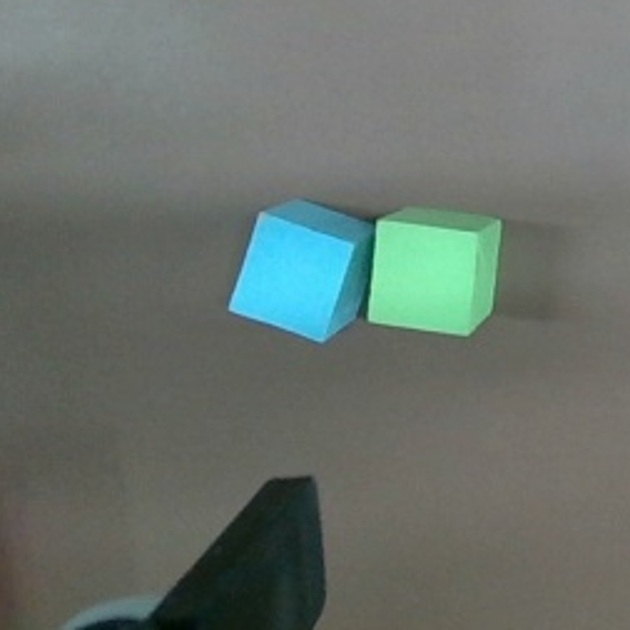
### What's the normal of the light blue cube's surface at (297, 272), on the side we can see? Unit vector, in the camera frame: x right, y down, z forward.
x=-0.36, y=0.21, z=-0.91

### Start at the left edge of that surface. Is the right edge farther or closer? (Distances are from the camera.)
Closer

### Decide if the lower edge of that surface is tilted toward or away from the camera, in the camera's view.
Away from the camera

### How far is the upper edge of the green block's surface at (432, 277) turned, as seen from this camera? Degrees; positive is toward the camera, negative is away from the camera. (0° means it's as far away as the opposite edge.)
10

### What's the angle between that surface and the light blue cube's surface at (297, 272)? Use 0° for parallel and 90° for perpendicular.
1 deg

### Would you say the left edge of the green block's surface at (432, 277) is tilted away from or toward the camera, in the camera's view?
Away from the camera

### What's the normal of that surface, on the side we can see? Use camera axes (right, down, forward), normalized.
x=-0.37, y=0.19, z=-0.91

